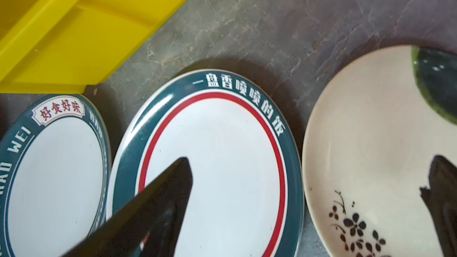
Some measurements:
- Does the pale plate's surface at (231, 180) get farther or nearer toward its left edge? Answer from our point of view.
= farther
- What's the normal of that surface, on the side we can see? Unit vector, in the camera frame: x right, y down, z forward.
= x=-0.59, y=0.07, z=-0.81
